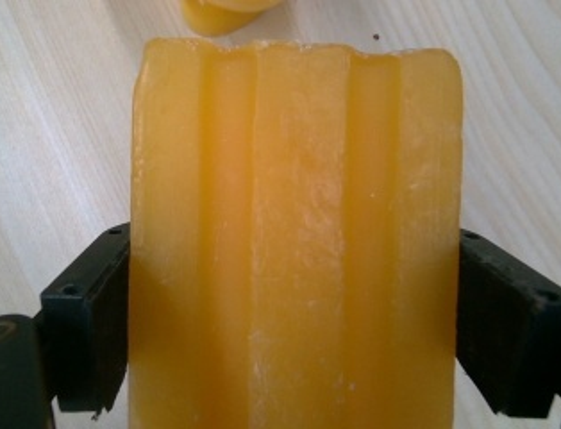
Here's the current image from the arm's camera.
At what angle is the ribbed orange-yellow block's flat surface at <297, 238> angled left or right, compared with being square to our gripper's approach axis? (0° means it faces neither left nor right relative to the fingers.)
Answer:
0°.
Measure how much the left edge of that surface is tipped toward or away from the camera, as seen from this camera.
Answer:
Toward by 7°.
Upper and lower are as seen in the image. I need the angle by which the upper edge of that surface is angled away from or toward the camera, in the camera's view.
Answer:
Toward by 4°.
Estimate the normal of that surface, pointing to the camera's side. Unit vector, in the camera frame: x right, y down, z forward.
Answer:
[0.09, 0.01, -1.00]
